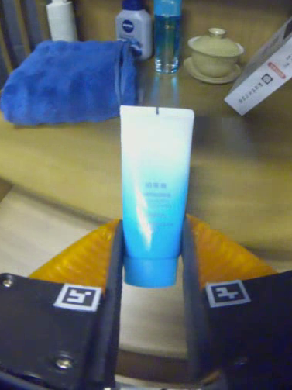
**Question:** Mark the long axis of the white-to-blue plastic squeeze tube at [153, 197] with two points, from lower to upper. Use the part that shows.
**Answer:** [149, 287] and [157, 106]

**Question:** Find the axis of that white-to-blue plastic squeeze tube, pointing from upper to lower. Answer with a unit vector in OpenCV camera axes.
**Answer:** x=-0.03, y=0.96, z=0.29

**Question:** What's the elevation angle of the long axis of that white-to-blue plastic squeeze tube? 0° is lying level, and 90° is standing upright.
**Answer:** 45 degrees

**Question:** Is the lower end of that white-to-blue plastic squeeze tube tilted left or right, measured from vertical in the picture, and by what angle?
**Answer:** Left by 3 degrees

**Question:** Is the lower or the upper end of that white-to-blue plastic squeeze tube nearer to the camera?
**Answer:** Upper

